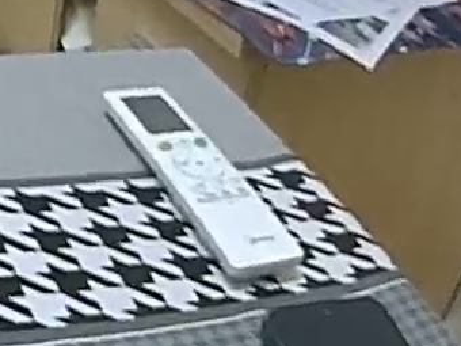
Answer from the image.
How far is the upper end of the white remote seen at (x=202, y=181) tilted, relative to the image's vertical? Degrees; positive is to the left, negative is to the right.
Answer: 38
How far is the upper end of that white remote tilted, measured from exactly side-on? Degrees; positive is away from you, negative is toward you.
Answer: 45
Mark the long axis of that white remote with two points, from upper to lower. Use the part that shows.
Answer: (x=119, y=80) and (x=281, y=286)
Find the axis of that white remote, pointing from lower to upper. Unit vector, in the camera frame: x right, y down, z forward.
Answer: [-0.49, -0.54, 0.68]
